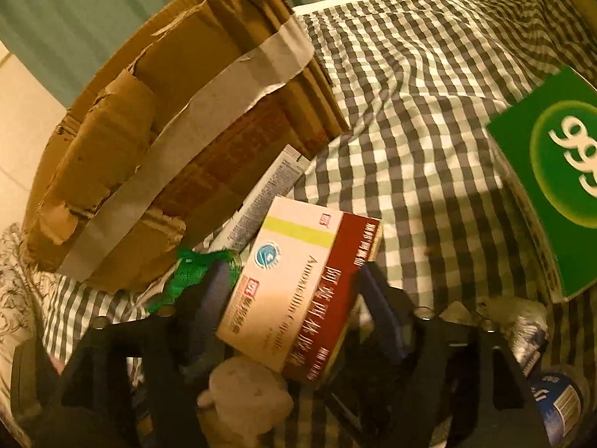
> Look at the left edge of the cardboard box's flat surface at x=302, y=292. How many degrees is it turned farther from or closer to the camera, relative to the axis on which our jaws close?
farther by 21°
